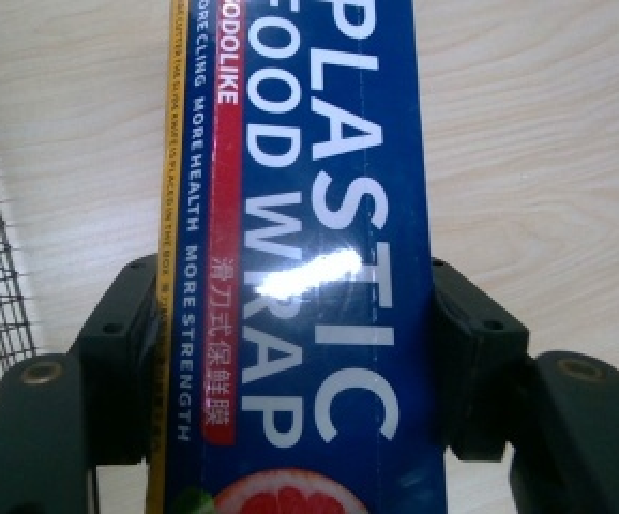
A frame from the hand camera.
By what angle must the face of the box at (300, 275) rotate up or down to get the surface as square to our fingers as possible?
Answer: Turn it 30° down
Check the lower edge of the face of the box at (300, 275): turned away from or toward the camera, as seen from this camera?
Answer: Toward
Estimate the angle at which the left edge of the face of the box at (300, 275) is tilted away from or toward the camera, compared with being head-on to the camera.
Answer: 14° toward
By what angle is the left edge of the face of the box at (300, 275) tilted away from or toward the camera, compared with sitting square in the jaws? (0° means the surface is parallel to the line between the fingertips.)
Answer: 6° toward
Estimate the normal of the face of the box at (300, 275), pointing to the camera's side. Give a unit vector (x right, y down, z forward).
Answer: (0.25, -0.22, -0.94)
